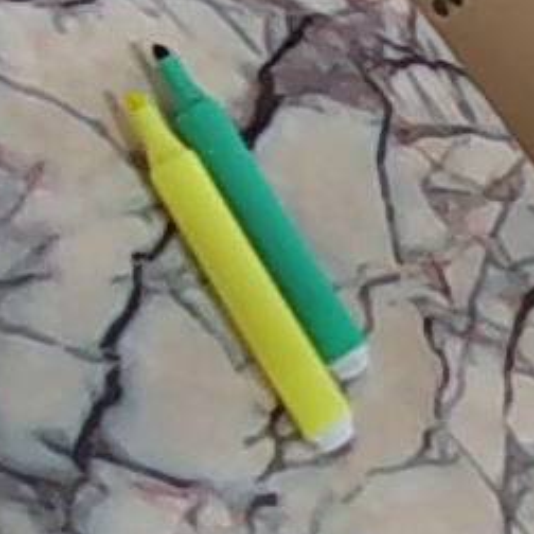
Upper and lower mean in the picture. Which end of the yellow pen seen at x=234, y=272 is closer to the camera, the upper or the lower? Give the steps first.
Ends: upper x=130, y=95; lower x=342, y=448
Axis, lower to upper (right, down, forward): [-0.51, -0.84, 0.16]
Result: Lower.
